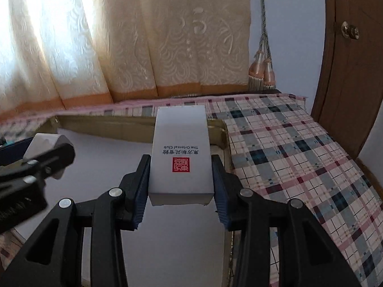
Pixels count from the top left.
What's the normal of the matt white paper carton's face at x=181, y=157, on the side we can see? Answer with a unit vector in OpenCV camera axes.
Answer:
(0.04, -0.57, -0.82)
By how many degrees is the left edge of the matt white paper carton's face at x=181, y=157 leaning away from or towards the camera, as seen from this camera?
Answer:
0°
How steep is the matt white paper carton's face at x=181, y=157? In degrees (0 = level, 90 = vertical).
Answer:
14°
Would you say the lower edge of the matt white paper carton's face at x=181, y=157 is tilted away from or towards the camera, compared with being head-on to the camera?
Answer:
towards the camera
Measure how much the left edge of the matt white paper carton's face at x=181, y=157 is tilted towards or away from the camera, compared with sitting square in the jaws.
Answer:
away from the camera by 1°
